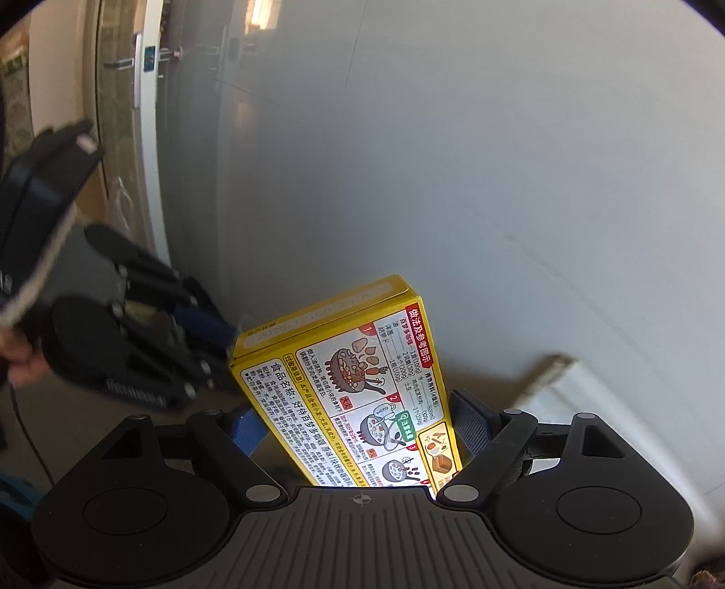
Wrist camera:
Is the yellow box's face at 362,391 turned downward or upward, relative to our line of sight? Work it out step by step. Normal (right, down, forward): (0.14, 0.27, -0.95)
Result: Down
